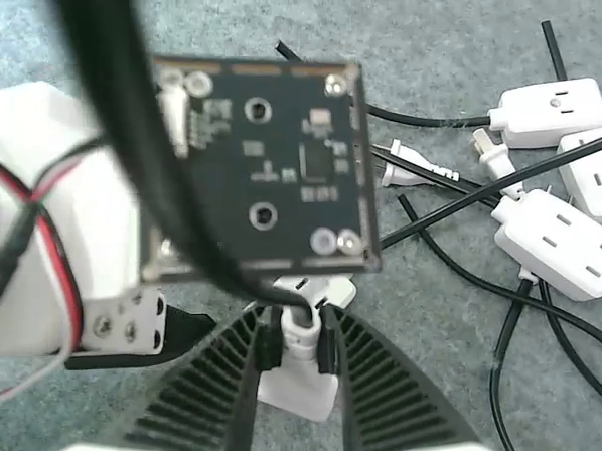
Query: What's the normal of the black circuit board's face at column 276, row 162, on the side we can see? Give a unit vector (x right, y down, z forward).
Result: [0.08, -0.23, -0.97]
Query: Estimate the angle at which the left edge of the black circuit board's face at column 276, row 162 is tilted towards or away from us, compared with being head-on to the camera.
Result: 2° towards us
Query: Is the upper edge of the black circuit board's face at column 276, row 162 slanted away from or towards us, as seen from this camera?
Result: Away from us
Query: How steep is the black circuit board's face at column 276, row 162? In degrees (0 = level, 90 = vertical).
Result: 11°
